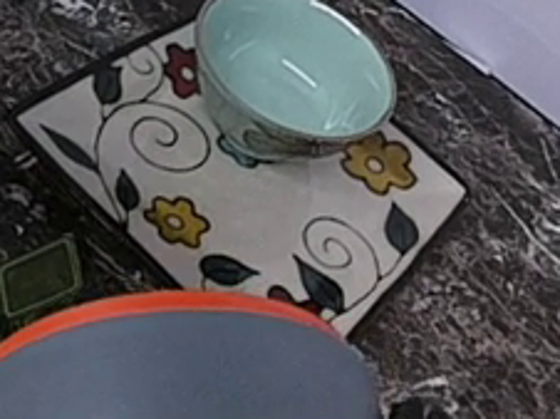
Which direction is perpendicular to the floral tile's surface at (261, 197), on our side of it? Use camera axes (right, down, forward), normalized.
(0.37, -0.57, -0.73)
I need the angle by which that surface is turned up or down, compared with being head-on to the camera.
up by 38°
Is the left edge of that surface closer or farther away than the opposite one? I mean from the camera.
closer
